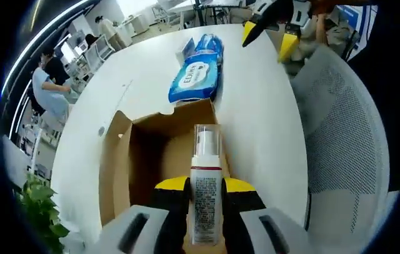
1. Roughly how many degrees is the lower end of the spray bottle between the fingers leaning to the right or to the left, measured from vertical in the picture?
0 deg
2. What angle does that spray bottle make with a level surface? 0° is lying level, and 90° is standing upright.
2 deg
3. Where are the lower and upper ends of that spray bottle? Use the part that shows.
<206, 245> and <206, 125>
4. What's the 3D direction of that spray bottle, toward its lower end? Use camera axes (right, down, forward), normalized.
x=-0.03, y=0.90, z=-0.44
